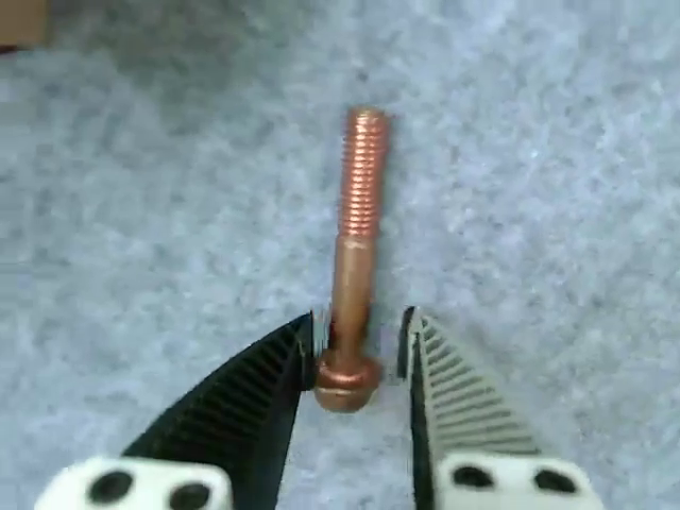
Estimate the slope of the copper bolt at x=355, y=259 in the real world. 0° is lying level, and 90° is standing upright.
3°.
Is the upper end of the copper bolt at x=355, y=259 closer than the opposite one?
Yes.
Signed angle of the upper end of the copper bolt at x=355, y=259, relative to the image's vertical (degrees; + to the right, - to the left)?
5
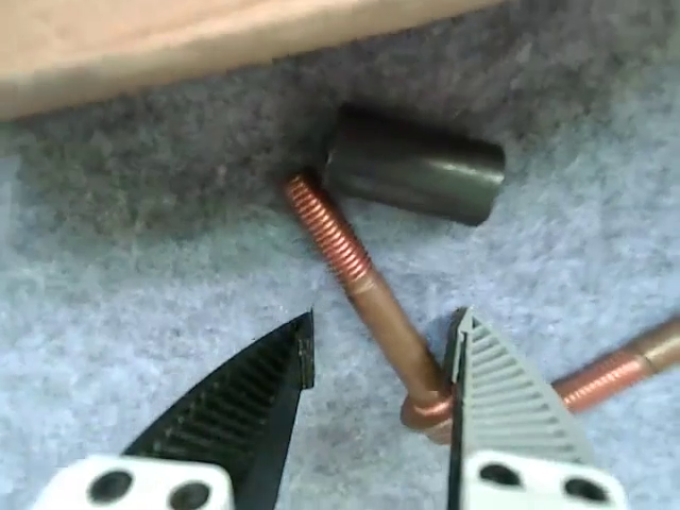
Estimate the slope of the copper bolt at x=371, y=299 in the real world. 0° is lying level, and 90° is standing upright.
4°.
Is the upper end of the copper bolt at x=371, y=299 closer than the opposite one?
Yes.
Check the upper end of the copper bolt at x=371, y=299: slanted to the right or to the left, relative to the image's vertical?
Left.
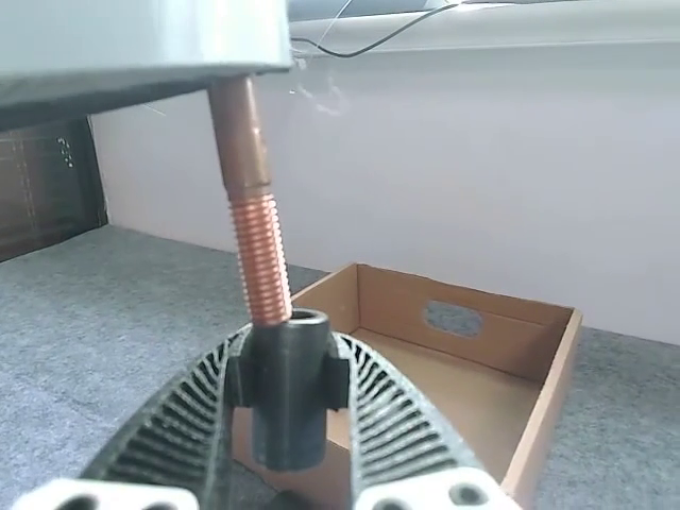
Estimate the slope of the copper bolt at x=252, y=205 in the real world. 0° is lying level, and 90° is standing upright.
79°.
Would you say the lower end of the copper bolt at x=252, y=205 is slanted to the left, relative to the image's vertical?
No.
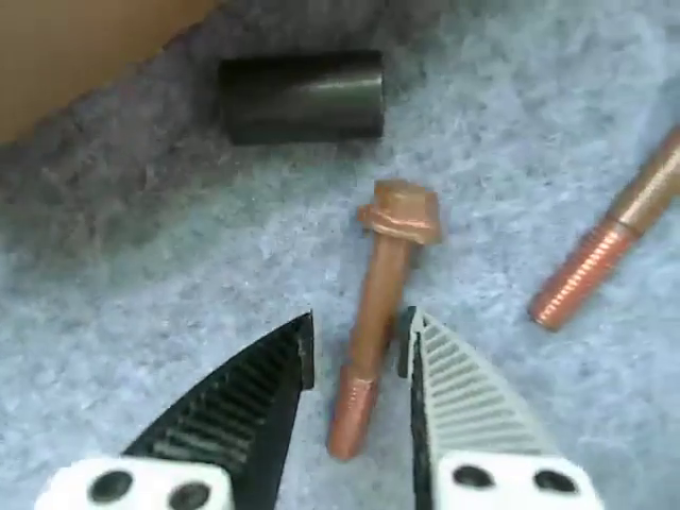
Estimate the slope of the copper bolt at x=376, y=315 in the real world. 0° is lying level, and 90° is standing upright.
5°.
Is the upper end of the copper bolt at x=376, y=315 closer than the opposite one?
Yes.
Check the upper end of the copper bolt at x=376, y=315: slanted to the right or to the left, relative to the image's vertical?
Right.
